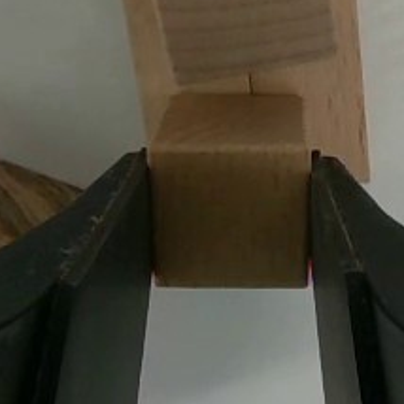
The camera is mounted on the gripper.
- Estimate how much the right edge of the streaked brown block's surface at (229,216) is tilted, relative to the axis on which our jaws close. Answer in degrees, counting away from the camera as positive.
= 2
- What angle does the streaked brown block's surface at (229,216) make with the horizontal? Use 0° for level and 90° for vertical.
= 2°
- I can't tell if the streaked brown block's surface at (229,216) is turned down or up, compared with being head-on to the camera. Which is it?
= down
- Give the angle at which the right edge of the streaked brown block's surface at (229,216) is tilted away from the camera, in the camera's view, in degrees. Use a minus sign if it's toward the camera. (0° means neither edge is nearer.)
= 0
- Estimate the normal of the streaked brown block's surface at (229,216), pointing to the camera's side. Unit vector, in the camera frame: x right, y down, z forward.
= x=-0.04, y=0.46, z=-0.89
